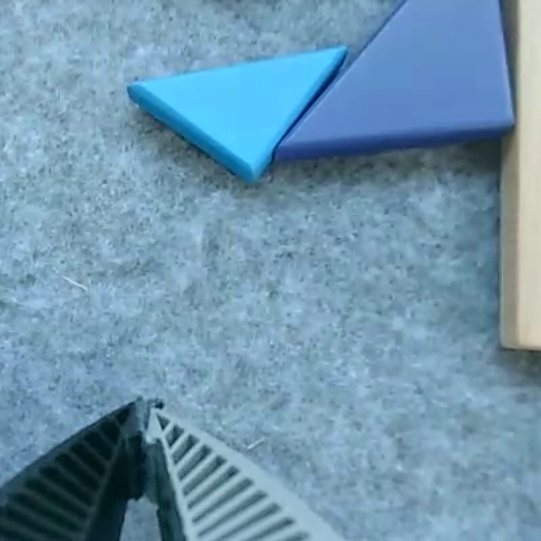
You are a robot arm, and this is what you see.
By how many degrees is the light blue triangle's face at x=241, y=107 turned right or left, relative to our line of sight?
0°
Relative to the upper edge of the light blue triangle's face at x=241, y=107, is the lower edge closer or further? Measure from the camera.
closer
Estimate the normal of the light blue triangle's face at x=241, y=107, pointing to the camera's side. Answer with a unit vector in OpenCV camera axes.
(0.05, -0.17, -0.98)
